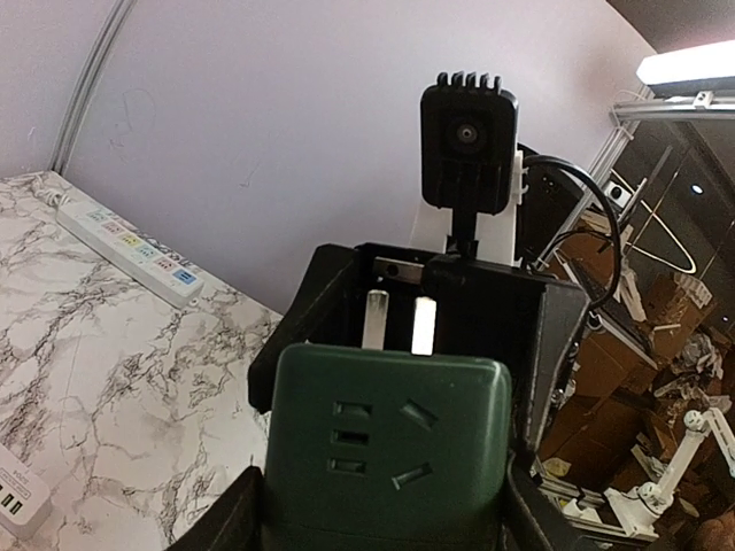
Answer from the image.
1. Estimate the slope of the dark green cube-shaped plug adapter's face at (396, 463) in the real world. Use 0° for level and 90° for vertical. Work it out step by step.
Normal (right, down, forward): [-0.10, -0.33, -0.94]
Up: [0.51, -0.81, -0.28]
Result: 61°
